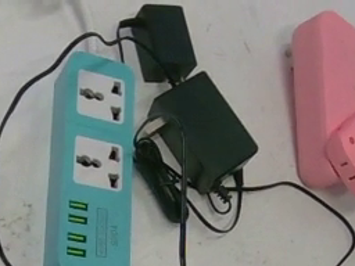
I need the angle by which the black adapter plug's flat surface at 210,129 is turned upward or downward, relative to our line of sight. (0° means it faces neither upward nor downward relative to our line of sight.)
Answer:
27° up.
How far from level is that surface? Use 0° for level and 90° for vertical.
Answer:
13°.
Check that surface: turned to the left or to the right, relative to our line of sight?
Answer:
Right.
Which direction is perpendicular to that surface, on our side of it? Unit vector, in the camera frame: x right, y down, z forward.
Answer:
[0.26, -0.42, -0.87]
